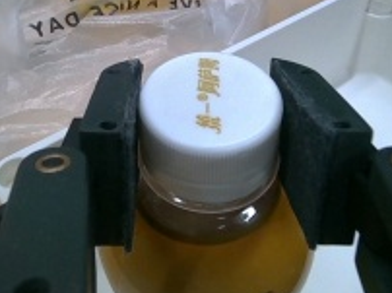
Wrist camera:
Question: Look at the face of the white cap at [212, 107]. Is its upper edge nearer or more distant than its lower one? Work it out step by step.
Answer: Normal (right, down, forward): x=0.05, y=-0.65, z=-0.76
Result: More distant.

